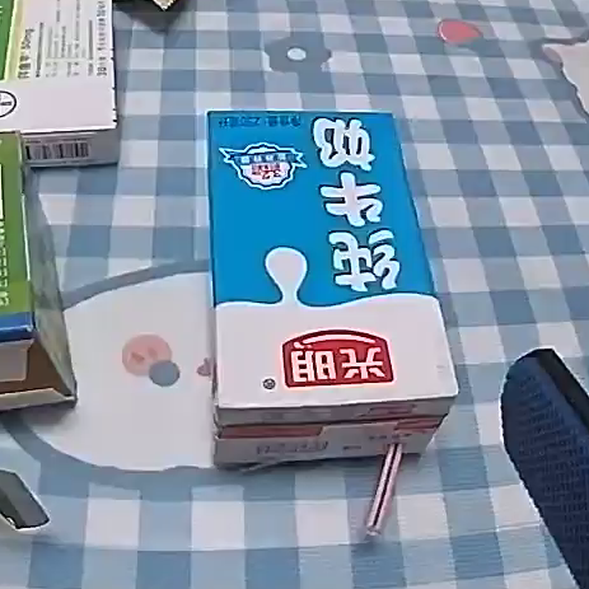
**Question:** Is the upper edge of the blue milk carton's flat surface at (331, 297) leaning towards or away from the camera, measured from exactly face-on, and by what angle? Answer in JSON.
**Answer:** {"direction": "away", "degrees": 34}

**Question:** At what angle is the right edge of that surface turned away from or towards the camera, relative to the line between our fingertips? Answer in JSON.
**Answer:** {"direction": "none", "degrees": 0}

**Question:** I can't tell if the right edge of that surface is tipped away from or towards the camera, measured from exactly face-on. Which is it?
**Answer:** Away

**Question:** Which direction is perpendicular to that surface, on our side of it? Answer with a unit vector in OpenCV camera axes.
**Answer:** [0.11, -0.56, -0.82]

